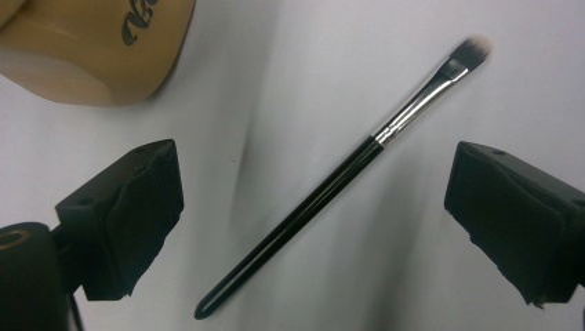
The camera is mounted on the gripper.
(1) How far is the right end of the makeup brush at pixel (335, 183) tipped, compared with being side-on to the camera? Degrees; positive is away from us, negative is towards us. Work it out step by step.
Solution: Ends: right (485, 38); left (195, 317)
Axis, left to right (right, down, forward): x=0.70, y=-0.70, z=-0.13
Result: -6
